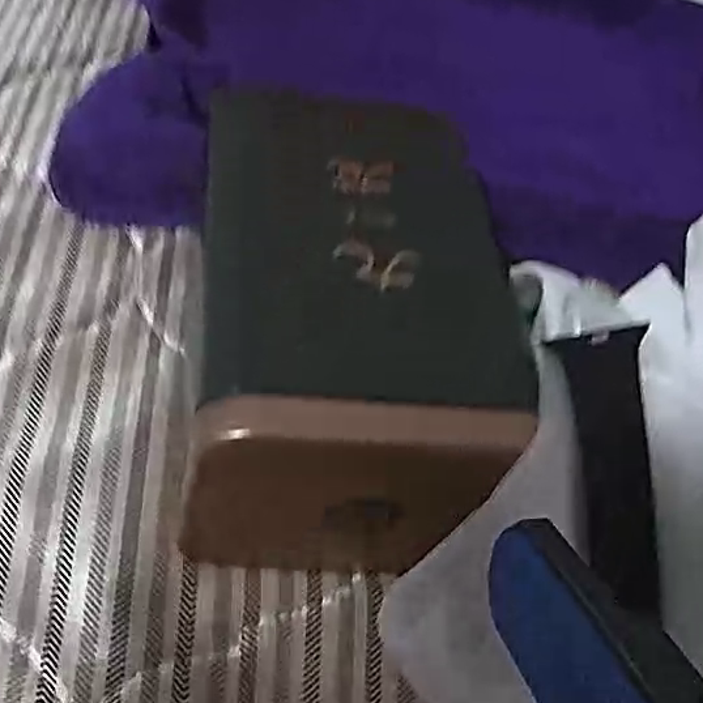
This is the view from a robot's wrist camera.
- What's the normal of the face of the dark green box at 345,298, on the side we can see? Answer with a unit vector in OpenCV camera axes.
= [0.23, -0.60, -0.77]
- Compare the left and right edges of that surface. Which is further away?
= the right edge
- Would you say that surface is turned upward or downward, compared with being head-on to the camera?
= upward
